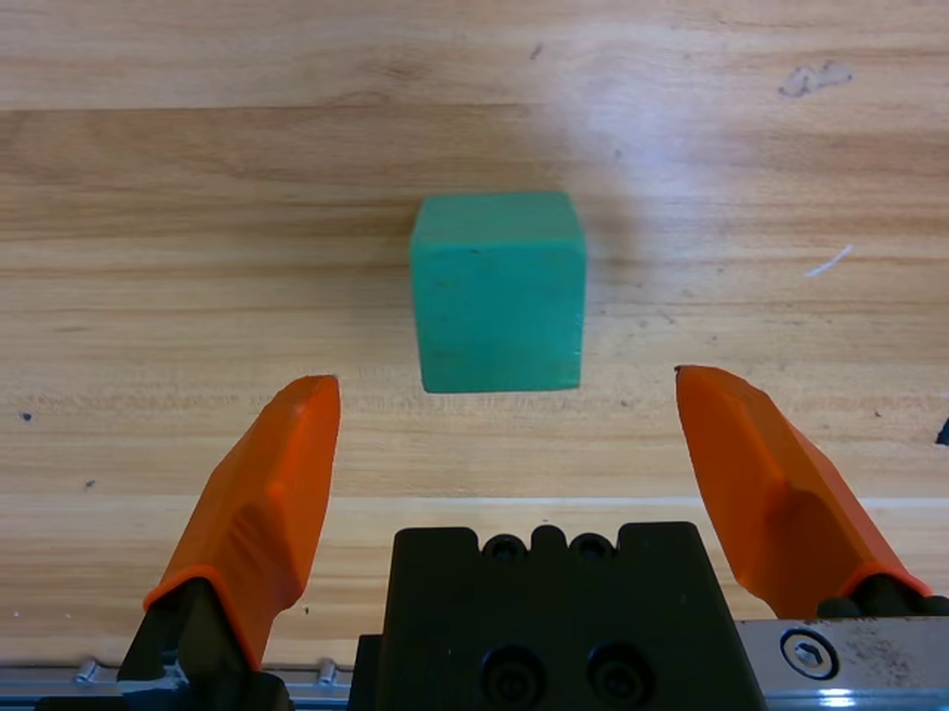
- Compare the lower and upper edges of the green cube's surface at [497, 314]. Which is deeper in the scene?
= lower
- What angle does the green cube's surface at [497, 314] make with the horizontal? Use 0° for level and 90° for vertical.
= 1 degree
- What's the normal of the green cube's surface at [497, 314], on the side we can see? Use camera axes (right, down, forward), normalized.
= (-0.03, 0.50, -0.87)
